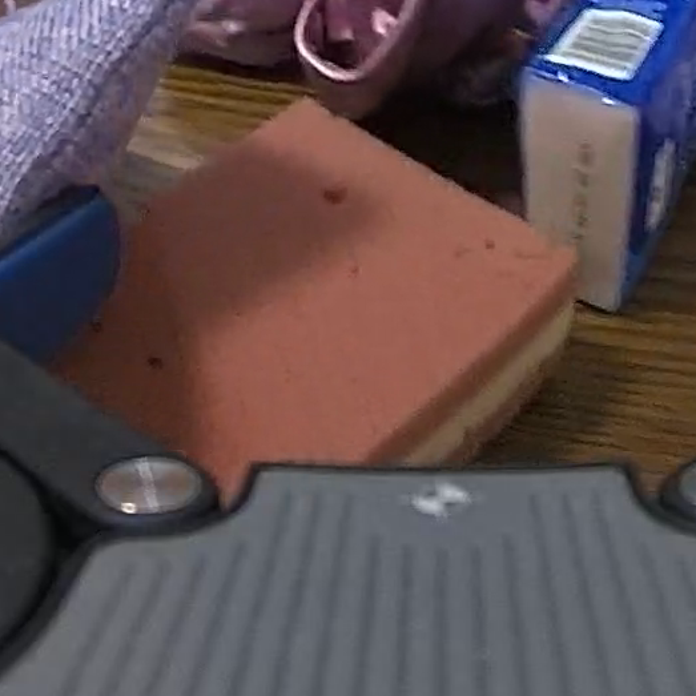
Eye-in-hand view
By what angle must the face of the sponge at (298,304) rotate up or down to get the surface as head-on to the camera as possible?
Turn it 38 deg down.
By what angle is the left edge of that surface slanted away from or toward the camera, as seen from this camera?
7 deg away from the camera.
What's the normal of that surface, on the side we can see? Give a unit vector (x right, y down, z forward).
x=-0.06, y=-0.58, z=-0.81
